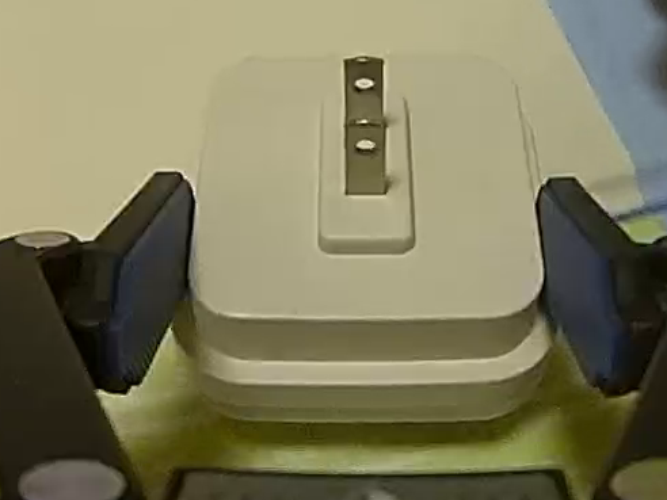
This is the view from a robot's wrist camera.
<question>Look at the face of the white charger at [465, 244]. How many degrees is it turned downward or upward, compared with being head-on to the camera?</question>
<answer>up by 32 degrees</answer>
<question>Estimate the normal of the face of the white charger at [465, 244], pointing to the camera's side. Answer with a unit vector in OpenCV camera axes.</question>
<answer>x=0.01, y=-0.53, z=-0.85</answer>
